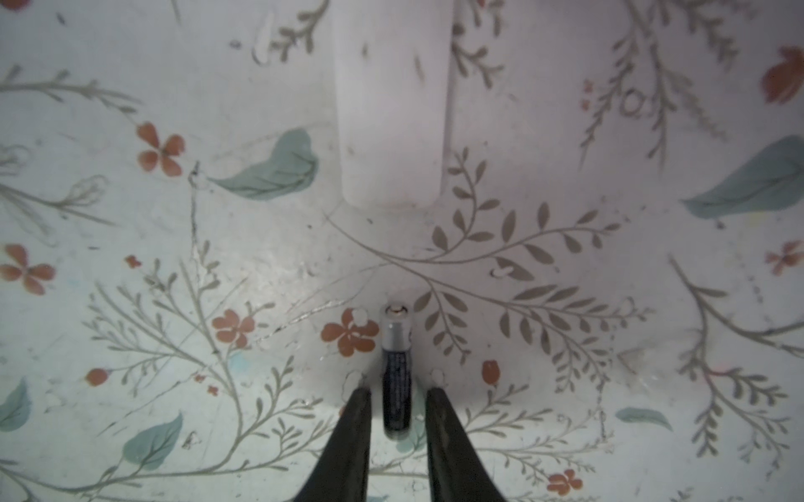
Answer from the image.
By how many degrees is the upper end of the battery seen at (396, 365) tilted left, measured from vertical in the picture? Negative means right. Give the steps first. Ends: upper (396, 302); lower (397, 440)
Result: 0
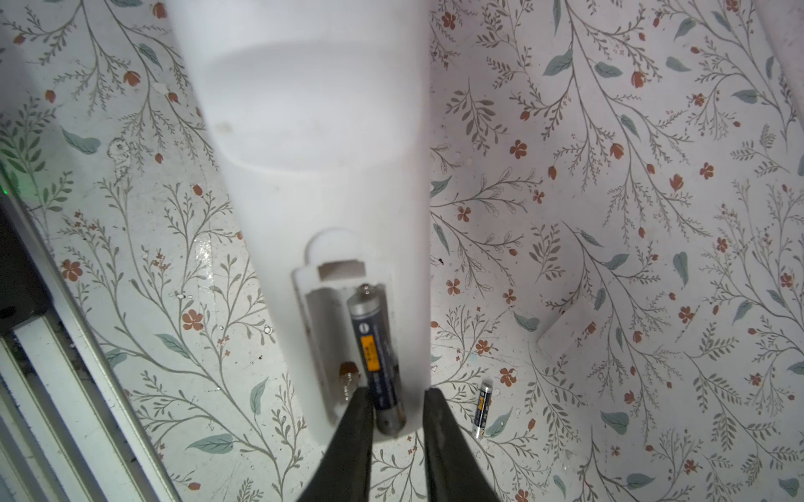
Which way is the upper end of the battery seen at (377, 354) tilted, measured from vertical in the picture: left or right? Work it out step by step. Ends: upper (362, 284); lower (394, 435)
Result: Left
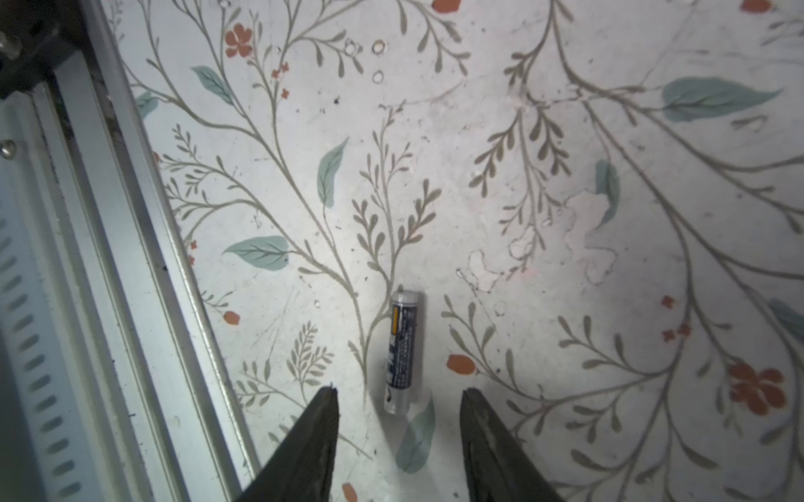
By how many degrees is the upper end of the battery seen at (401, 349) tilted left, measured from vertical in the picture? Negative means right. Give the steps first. Ends: upper (406, 291); lower (395, 414)
Result: -5
